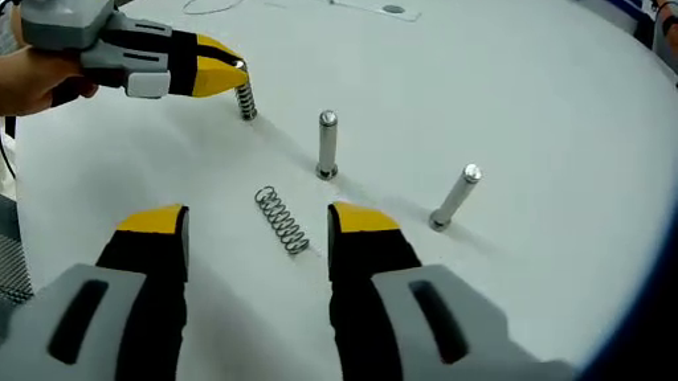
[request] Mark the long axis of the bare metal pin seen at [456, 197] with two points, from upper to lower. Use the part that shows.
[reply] [476, 165] and [433, 228]
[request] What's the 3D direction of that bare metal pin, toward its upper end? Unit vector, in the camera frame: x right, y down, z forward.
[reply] [0.07, -0.54, -0.84]
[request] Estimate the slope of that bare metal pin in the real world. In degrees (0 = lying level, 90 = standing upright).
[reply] 89°
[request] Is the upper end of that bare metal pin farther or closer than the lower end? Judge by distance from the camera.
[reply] closer
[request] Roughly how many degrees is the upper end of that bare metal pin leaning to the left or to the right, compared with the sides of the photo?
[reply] right by 35°
